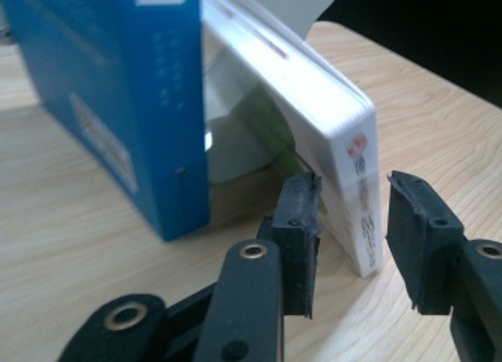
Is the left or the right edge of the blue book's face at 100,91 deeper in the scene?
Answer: The left edge.
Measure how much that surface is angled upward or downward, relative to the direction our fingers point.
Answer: 15° downward.
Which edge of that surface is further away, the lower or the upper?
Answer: The lower edge.
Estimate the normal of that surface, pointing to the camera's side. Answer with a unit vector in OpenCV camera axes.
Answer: [-0.76, 0.41, -0.50]
